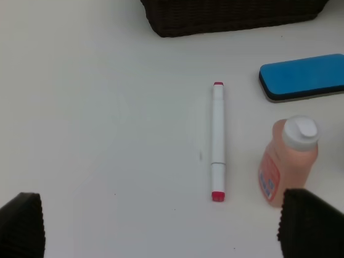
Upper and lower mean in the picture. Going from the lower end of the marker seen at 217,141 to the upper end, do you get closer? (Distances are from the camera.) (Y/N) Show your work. Ends: upper 218,82; lower 217,201
Axis, lower to upper (right, down, forward): (0.08, -0.80, 0.60)
Result: N
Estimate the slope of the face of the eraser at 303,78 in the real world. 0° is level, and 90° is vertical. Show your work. Normal (right, down, forward): (0.00, -0.57, -0.82)
Up: (-0.01, -0.58, -0.81)
Result: 1 degree
